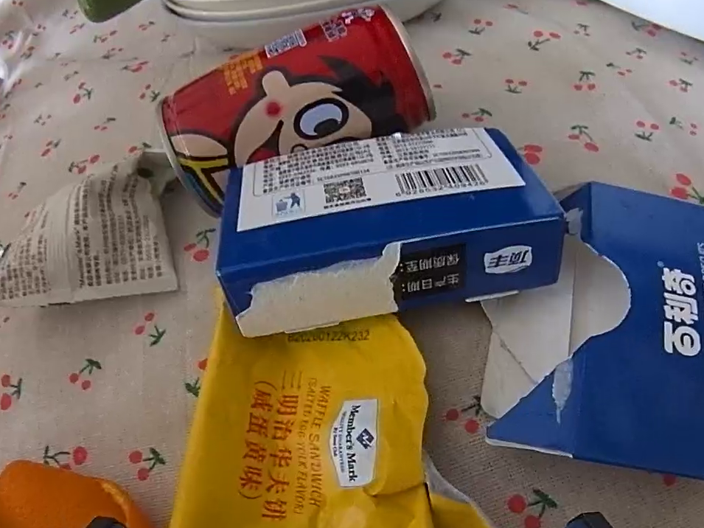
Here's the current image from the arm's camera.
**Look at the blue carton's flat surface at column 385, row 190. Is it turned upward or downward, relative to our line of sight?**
Upward

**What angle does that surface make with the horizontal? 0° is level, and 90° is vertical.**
12°

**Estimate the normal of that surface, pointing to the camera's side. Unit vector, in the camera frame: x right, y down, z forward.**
(-0.13, -0.75, -0.65)

